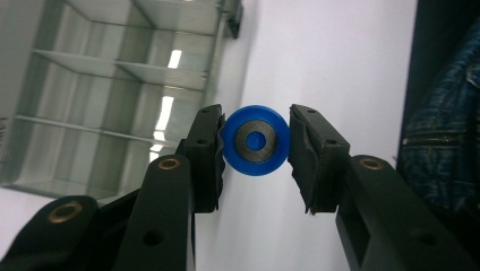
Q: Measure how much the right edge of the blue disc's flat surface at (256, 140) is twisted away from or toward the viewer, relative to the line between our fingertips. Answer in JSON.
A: {"direction": "away", "degrees": 2}
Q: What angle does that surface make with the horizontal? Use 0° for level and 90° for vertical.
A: 15 deg
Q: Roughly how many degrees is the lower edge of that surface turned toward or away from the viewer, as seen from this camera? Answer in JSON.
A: {"direction": "away", "degrees": 9}
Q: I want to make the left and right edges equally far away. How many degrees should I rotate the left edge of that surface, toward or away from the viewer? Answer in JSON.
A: {"turn": "away", "degrees": 6}
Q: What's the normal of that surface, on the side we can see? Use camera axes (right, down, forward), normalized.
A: x=0.04, y=0.13, z=-0.99
